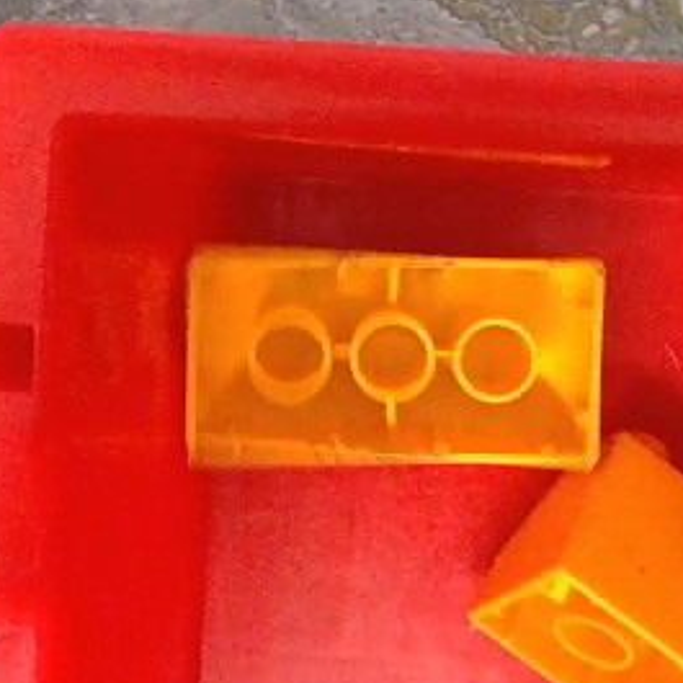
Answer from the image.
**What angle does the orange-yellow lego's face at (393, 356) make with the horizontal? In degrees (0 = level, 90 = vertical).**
9 degrees

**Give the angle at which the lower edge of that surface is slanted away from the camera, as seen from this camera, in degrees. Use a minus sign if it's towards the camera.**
6

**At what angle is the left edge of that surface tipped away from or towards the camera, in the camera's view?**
towards by 7 degrees

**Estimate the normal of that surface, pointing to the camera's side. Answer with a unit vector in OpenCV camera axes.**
x=0.08, y=0.09, z=-0.99

